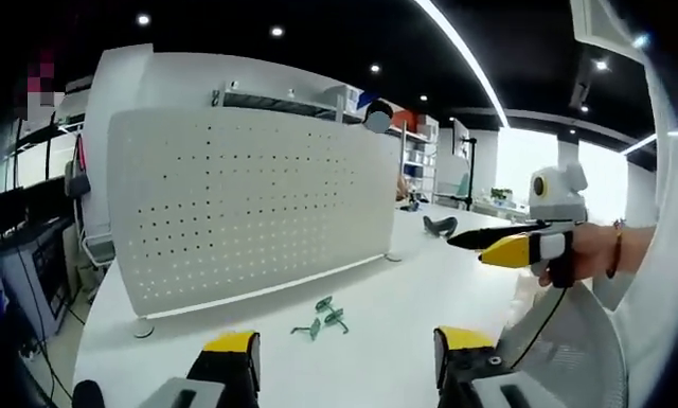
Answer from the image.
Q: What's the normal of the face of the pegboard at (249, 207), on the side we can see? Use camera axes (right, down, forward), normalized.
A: (0.64, 0.16, -0.75)
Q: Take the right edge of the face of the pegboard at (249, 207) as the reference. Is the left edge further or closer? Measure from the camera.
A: Closer
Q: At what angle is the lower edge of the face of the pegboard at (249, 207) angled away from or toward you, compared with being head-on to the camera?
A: Away by 10°
